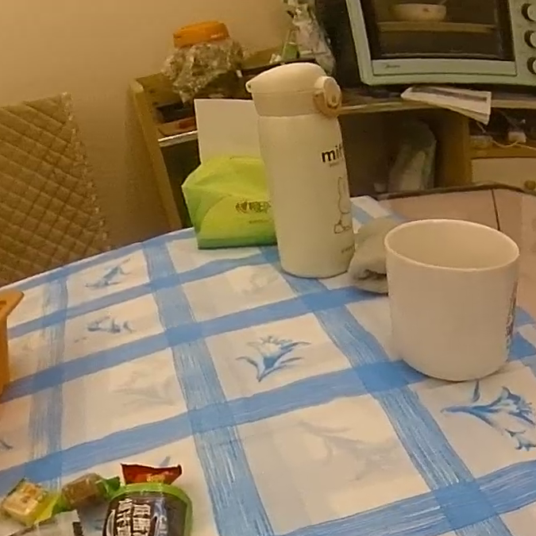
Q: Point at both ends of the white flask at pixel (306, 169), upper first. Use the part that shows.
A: (291, 63) and (318, 277)
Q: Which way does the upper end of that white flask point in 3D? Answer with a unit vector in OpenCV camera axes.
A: (-0.11, -0.91, -0.41)
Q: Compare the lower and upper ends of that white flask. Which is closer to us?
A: the upper end
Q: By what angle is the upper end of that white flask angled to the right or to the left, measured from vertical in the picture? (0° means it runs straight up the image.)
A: 7° to the left
